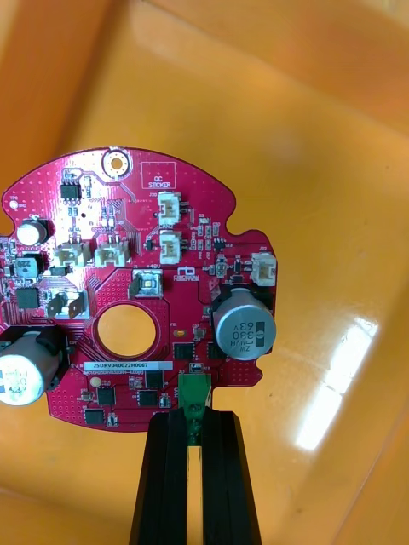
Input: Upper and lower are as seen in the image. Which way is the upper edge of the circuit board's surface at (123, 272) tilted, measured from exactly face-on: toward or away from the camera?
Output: toward the camera
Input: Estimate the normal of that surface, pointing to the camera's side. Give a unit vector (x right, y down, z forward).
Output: (0.07, 0.24, -0.97)
